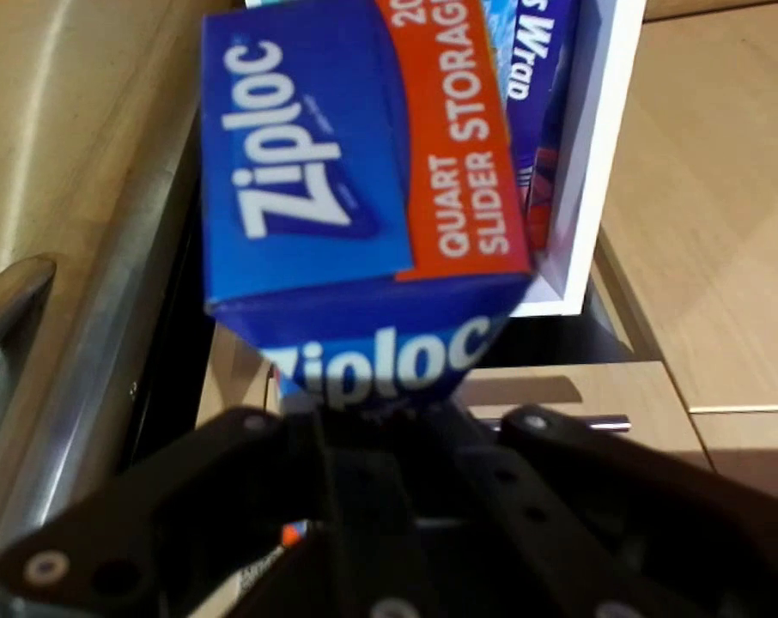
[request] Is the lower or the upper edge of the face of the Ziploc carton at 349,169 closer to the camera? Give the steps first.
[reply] Normal (right, down, forward): (0.16, -0.32, -0.93)
Result: the lower edge
